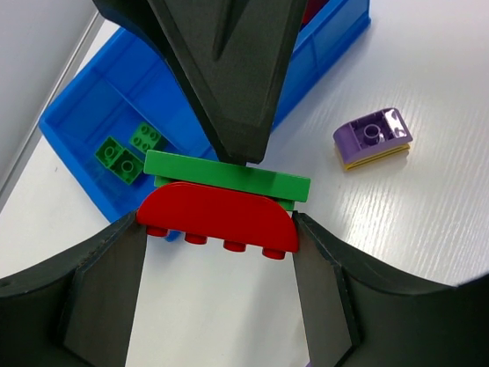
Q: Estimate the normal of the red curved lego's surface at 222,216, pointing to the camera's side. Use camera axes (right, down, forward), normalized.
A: (-0.02, 0.14, -0.99)
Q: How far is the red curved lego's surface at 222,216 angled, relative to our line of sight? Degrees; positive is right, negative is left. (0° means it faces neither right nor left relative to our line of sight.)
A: -5
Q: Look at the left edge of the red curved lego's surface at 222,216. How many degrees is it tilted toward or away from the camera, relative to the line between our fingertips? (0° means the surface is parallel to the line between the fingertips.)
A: 3° away from the camera
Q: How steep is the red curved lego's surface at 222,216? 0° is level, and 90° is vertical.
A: 30°
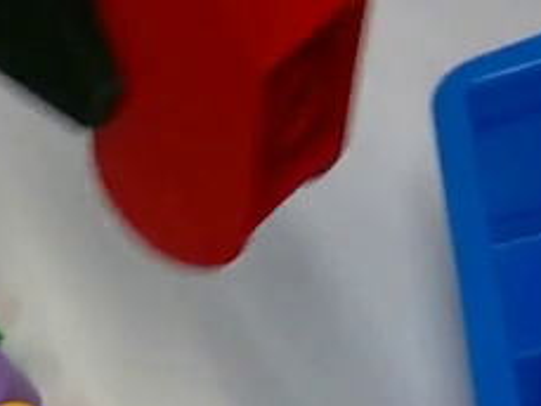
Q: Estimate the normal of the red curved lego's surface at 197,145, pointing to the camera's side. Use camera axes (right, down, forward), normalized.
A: (-0.52, 0.48, -0.71)
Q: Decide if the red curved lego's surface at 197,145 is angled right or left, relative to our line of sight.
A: left
